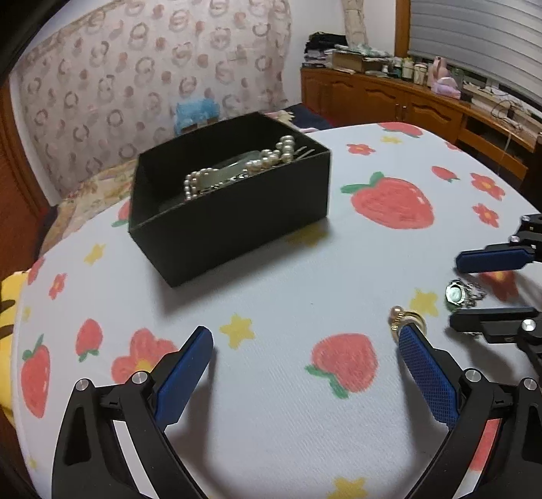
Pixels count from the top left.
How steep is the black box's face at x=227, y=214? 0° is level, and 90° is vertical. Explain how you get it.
Normal (right, down, forward): x=0.44, y=0.65, z=-0.62
Up: x=-0.13, y=-0.65, z=-0.75
Result: 89 deg

